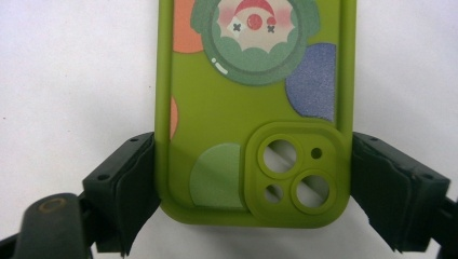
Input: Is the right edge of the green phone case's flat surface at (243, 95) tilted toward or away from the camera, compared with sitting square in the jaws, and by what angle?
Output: toward the camera by 3 deg
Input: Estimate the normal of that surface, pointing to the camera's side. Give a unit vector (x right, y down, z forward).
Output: (-0.04, 0.04, -1.00)
